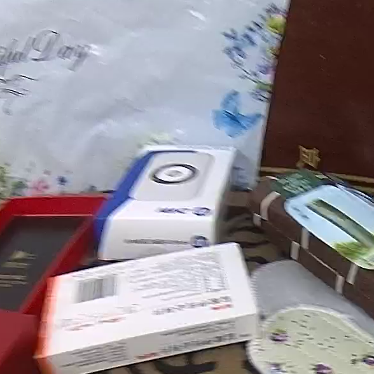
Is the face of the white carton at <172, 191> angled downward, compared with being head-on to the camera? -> No.
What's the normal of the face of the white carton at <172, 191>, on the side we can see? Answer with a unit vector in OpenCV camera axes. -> [-0.04, -0.89, -0.46]
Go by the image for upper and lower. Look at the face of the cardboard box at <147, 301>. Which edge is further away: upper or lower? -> Upper.
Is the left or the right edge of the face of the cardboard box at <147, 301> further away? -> Left.
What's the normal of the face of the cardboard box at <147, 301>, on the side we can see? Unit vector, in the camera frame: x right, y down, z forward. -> [-0.09, -0.90, -0.44]
